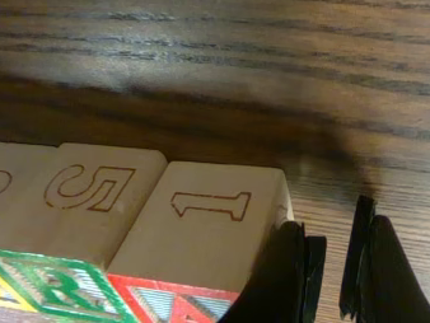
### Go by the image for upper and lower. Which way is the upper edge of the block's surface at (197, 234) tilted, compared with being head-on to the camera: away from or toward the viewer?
Away.

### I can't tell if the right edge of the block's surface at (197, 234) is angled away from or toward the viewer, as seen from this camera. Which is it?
Toward.

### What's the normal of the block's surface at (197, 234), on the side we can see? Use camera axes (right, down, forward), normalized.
(-0.25, -0.64, -0.73)

